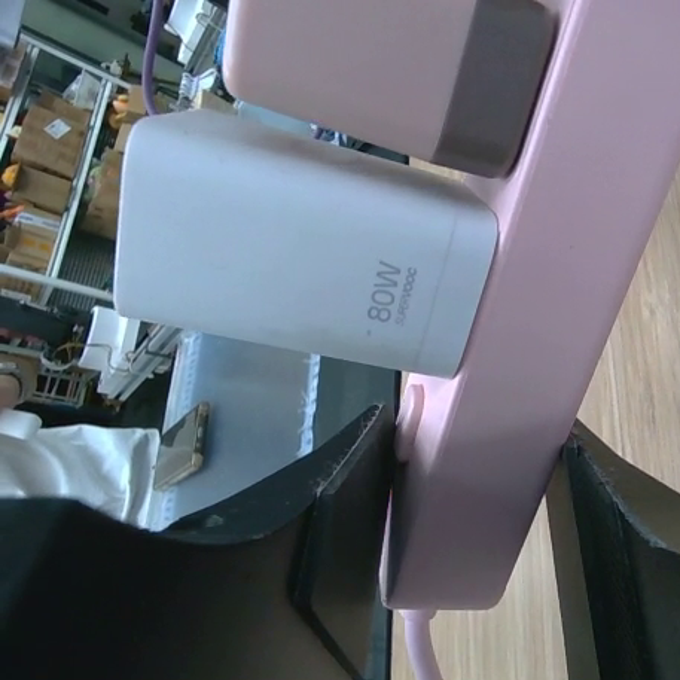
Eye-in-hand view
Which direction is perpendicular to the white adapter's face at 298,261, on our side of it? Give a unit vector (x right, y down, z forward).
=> [-0.04, 0.32, -0.95]
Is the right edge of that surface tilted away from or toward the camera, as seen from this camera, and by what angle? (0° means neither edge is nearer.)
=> 6 deg toward
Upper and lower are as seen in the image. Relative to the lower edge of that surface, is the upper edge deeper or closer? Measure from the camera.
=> Closer
